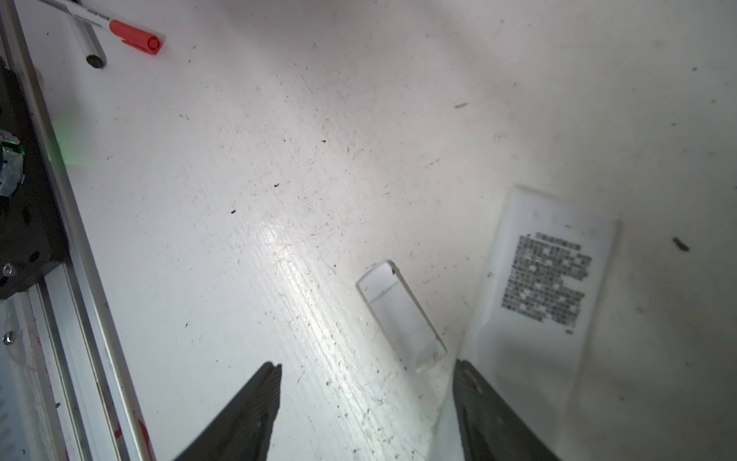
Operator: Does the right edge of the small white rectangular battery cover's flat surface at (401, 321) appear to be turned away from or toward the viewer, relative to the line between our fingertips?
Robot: toward the viewer
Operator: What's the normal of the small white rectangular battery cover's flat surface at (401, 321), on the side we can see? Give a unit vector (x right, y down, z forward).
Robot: (-0.22, -0.06, -0.97)
